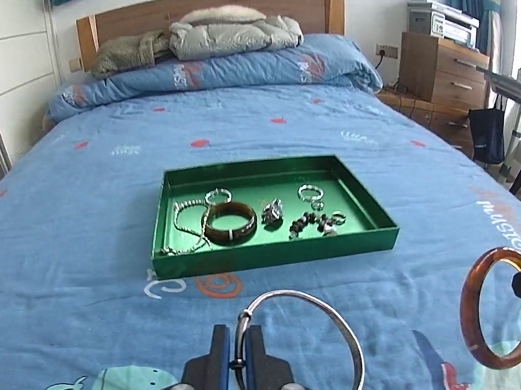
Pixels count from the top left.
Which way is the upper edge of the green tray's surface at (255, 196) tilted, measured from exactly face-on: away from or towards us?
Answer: Away from us
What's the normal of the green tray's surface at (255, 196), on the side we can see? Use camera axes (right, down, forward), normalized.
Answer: x=0.00, y=-0.85, z=-0.52
